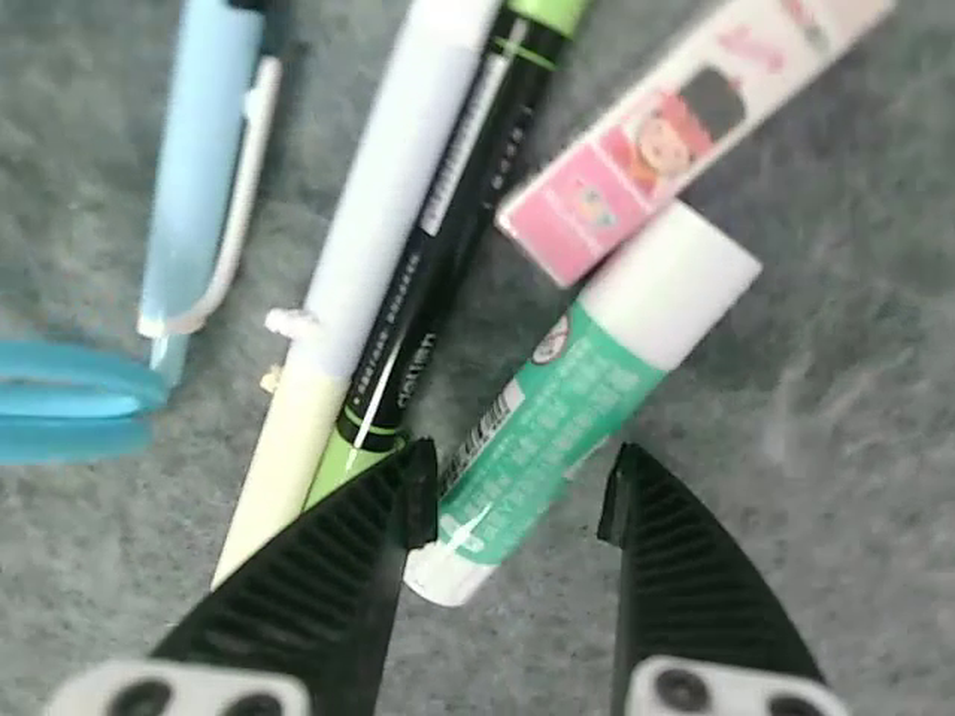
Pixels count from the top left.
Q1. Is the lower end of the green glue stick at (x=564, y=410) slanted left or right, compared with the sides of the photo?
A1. left

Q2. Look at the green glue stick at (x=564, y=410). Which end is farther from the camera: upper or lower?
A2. the lower end

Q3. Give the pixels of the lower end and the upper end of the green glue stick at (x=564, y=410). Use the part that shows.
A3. (x=415, y=592) and (x=715, y=228)

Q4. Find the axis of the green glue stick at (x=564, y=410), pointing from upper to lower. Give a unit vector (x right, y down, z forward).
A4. x=-0.57, y=0.76, z=0.31

